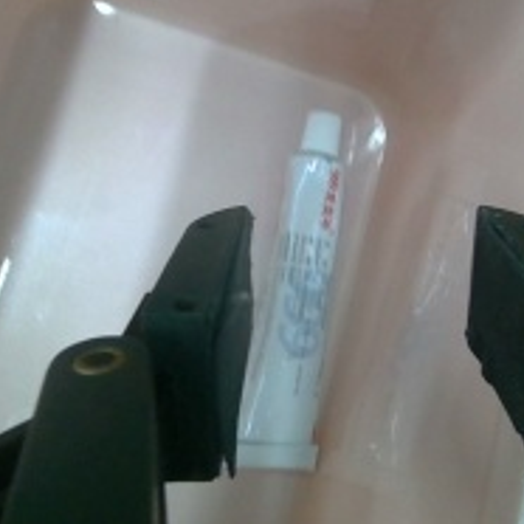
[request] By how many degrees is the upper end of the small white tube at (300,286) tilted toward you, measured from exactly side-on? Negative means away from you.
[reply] -2
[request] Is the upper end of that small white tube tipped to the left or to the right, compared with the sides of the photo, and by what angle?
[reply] 8° to the right.
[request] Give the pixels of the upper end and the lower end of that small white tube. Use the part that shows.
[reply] (326,111) and (273,471)
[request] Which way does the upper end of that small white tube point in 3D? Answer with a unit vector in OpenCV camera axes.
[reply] x=0.15, y=-0.99, z=0.05
